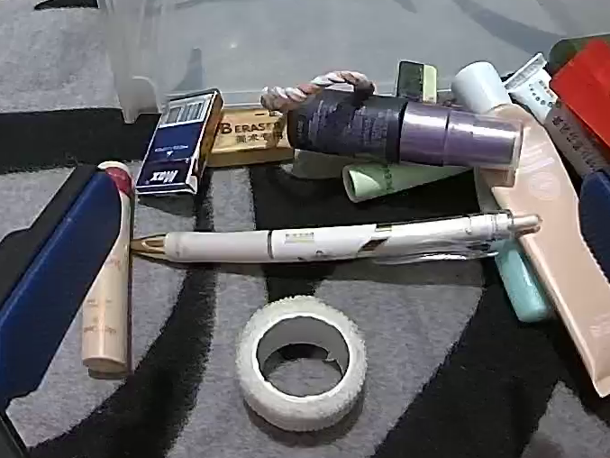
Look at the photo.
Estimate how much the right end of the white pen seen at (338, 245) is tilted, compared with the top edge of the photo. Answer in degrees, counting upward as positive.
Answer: 3
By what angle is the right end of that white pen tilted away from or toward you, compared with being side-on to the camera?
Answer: 3° toward
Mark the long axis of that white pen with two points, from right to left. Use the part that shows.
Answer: (542, 222) and (132, 247)
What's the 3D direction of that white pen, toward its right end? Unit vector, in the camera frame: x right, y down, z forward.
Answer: [0.99, -0.05, -0.11]
